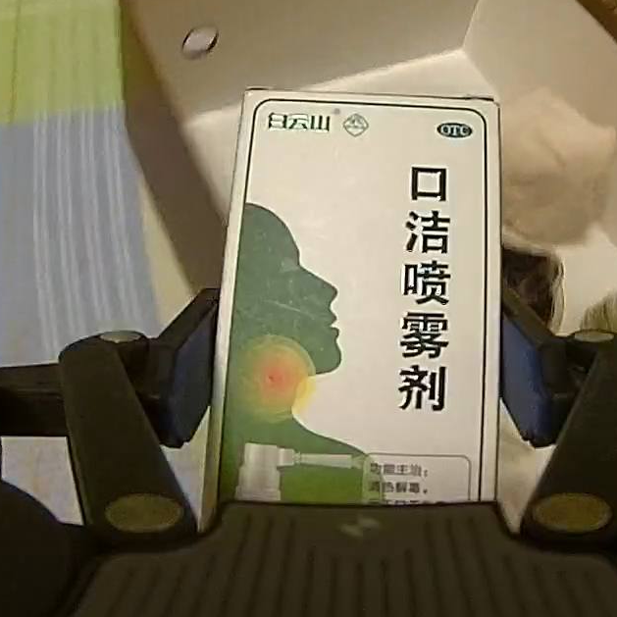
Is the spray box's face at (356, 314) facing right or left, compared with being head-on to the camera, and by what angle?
1° left

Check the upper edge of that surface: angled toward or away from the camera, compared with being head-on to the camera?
away from the camera

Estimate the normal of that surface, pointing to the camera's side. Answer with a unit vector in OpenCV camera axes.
(-0.07, -0.17, -0.98)

